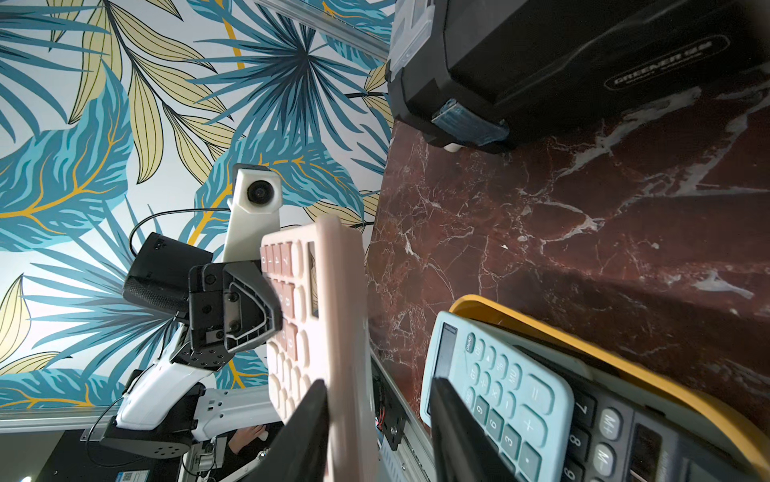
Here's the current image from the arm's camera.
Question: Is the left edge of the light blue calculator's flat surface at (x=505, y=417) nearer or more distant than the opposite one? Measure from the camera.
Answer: more distant

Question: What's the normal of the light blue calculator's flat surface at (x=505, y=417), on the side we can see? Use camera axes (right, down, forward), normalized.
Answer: [-0.92, -0.21, -0.32]

